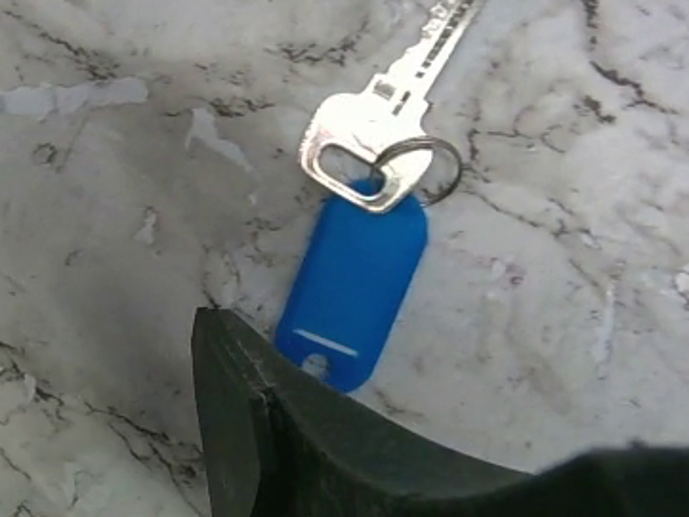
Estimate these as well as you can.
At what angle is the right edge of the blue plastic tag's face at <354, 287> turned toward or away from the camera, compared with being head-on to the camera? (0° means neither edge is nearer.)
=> Away by 2°
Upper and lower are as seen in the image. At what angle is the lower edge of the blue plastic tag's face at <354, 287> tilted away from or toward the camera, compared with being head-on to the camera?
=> Away by 11°
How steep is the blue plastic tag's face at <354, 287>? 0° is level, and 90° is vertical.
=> 1°
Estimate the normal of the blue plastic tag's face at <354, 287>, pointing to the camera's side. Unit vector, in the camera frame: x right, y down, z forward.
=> [0.02, 0.16, -0.99]
